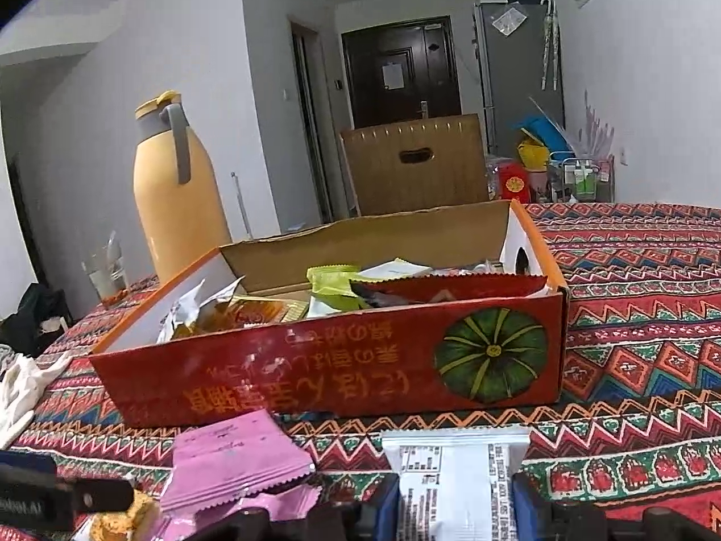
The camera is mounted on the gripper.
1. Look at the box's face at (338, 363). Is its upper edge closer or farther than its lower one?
Closer.
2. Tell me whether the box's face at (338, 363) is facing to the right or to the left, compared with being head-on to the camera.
Left.
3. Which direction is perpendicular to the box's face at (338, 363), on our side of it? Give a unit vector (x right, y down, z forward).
[-0.19, 0.42, -0.89]
